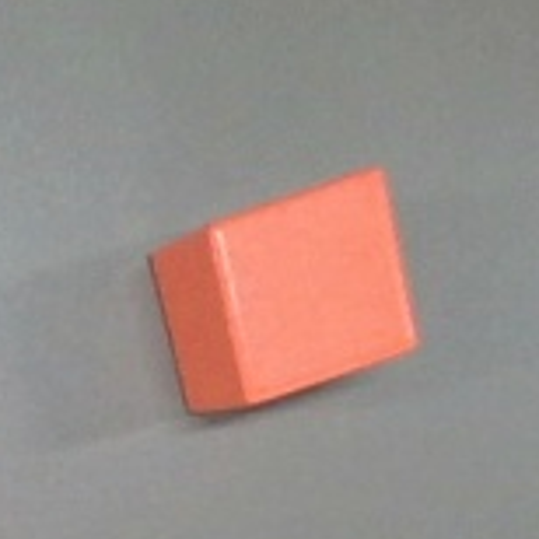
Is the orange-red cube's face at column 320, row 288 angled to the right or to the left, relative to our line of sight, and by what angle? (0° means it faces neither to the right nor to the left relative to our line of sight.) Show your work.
Normal (right, down, forward): x=0.36, y=-0.11, z=-0.93
Result: 23 degrees right

